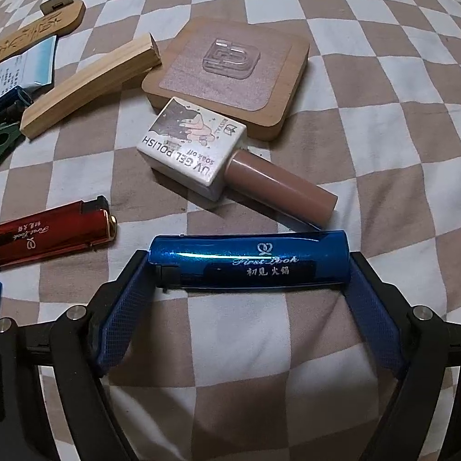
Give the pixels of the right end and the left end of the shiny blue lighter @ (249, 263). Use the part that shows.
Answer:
(349, 256) and (148, 263)
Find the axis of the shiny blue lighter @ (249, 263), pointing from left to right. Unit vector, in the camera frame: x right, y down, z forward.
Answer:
(1.00, -0.03, -0.08)
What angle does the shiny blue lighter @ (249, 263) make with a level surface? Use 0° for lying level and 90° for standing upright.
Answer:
1 degree.
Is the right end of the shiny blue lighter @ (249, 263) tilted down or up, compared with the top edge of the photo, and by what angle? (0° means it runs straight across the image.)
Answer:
2 degrees up.
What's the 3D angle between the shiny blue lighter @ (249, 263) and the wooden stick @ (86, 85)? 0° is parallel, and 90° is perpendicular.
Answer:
21 degrees.
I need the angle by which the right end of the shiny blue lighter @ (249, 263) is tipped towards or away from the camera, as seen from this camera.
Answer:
1 degree towards the camera.
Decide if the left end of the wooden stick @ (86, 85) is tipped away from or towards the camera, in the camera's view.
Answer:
Away from the camera.
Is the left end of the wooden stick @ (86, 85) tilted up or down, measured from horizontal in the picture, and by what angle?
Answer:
32 degrees down.
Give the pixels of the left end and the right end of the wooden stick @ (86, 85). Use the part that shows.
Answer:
(21, 131) and (156, 46)
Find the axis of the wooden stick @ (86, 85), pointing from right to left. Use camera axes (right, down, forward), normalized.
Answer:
(-0.91, 0.38, 0.15)
